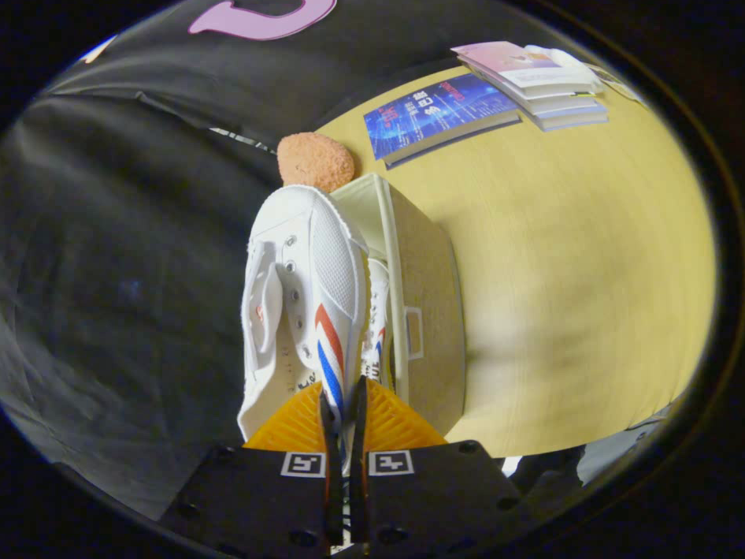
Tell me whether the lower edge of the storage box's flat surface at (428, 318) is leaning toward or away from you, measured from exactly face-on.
Toward
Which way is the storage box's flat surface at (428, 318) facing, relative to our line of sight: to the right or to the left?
Right
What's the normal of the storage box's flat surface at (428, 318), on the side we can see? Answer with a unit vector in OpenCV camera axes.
[0.84, -0.18, -0.52]
